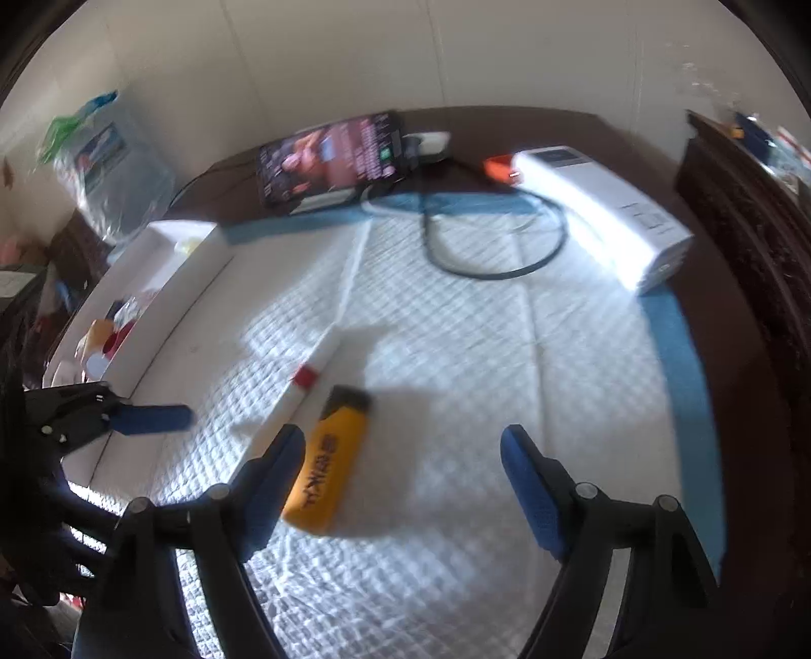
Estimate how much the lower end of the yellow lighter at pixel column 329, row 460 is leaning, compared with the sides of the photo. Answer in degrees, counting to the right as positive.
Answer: -19
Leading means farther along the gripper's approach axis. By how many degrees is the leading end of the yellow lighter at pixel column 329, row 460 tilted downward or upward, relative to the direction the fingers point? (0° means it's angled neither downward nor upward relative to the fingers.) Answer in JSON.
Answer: {"direction": "up", "degrees": 43}
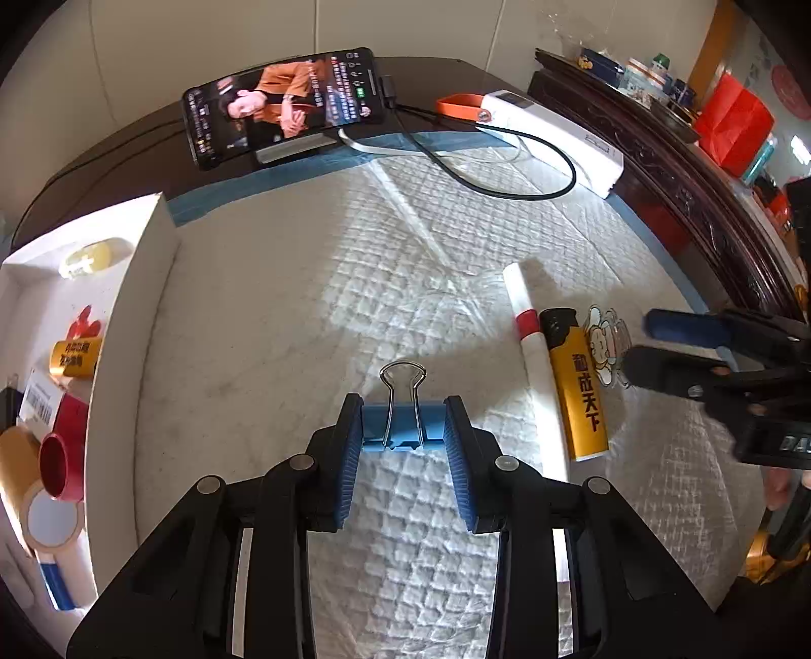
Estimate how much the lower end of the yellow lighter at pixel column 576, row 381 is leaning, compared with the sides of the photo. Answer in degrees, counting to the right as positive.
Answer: 12
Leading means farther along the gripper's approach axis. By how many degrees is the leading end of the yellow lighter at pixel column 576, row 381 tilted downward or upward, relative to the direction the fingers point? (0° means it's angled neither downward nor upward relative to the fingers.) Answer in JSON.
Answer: {"direction": "up", "degrees": 47}
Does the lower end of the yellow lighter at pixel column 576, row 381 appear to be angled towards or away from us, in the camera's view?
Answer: Towards.
